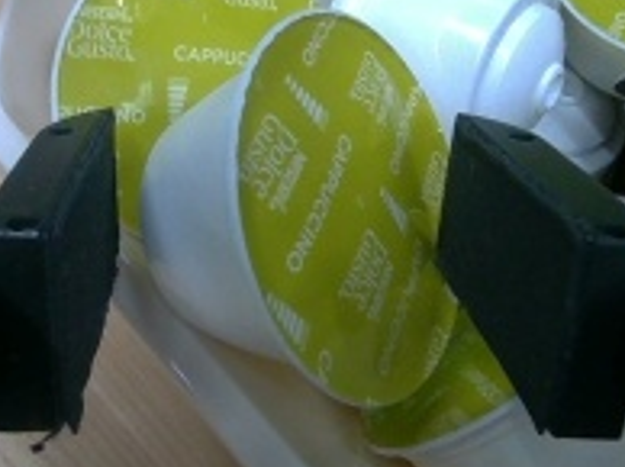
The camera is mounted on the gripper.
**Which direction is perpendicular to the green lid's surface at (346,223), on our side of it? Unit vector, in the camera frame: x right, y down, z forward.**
[0.71, -0.05, -0.71]

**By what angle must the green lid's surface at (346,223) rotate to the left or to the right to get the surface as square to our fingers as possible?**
Turn it 40° left.

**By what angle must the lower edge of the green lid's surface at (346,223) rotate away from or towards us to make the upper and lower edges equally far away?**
Turn it 5° away from us.

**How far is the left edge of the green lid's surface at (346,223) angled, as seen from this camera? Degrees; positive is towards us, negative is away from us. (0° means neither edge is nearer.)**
48

